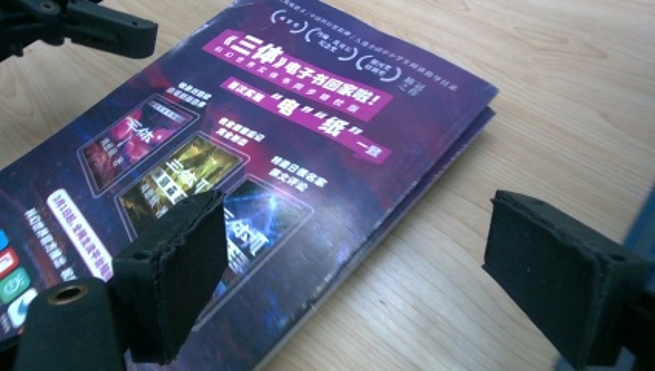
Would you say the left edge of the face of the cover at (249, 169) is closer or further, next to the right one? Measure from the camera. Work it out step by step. Normal (right, down, forward): [-0.12, -0.48, -0.87]
Result: Further.
